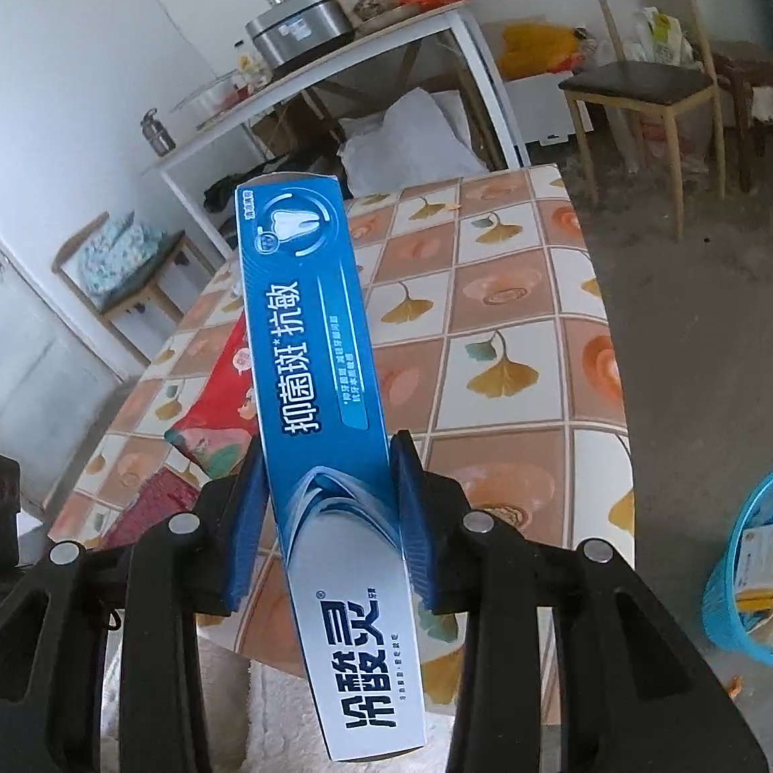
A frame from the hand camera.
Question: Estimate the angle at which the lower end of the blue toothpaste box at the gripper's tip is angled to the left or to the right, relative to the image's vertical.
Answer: right by 10°

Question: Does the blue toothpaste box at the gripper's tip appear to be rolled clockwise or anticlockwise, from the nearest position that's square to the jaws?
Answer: anticlockwise

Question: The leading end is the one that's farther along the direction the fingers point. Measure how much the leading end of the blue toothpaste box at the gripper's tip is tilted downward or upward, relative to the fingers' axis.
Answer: up by 63°

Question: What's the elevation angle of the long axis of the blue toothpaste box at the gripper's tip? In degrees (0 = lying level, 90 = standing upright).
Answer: 39°

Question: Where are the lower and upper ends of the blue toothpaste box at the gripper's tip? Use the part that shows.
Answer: [385, 755] and [280, 172]

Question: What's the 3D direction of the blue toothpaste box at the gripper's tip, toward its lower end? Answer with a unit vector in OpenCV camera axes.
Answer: x=0.19, y=0.98, z=-0.08

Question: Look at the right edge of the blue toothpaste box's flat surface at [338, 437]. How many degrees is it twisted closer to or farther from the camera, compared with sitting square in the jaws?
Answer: 0°

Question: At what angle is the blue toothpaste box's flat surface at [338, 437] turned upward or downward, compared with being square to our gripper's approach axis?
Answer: up by 27°

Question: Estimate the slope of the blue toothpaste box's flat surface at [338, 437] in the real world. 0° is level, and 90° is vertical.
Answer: 46°

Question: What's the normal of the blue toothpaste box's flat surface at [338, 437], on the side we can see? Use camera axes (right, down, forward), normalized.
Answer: x=0.14, y=-0.11, z=-0.98

